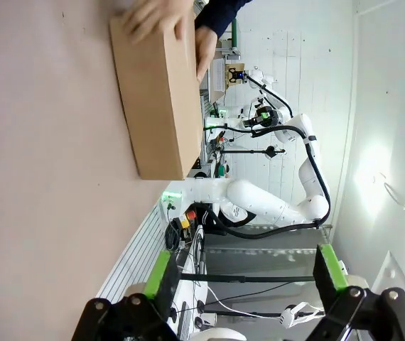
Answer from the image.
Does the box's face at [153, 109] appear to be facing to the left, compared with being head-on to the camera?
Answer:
yes
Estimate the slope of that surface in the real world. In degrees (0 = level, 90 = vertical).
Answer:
87°
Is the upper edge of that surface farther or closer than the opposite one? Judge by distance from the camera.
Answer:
closer
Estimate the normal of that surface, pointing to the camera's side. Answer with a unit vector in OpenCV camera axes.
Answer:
[-0.21, 0.55, -0.81]
